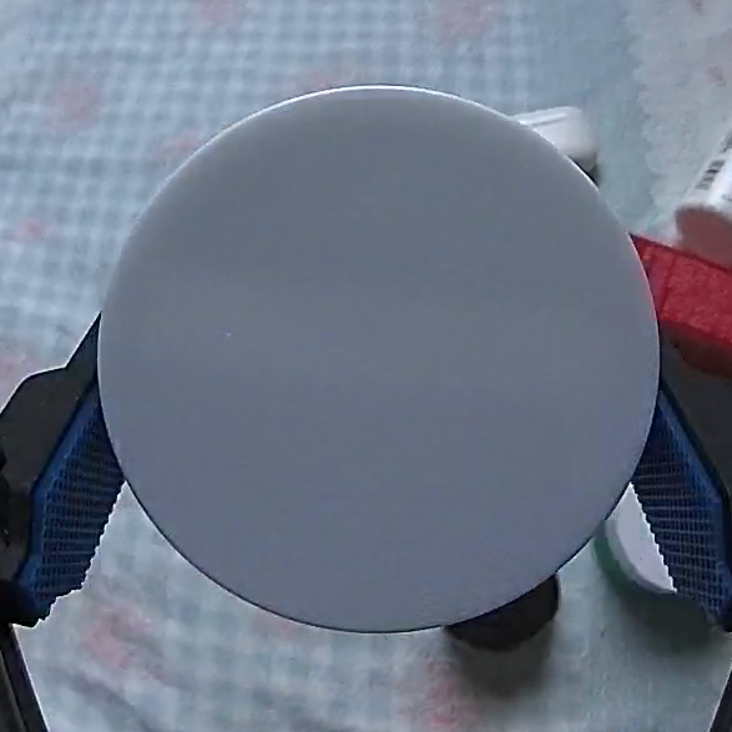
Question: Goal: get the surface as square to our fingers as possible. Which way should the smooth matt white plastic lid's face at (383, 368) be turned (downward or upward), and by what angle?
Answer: turn it 31° downward

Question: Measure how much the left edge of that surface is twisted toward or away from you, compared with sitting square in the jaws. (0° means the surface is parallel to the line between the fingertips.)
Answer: 0°

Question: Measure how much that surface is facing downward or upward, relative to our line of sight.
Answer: 4° downward

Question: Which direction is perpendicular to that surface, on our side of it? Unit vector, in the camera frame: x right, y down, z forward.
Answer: (-0.01, 0.06, -1.00)

